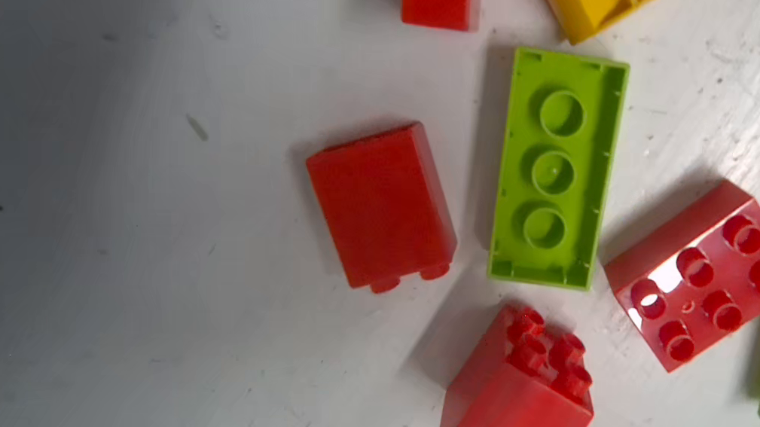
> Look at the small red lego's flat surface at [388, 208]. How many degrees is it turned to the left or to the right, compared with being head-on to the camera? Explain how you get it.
Normal (right, down, forward): [-0.27, 0.31, -0.91]
Result: left by 15°
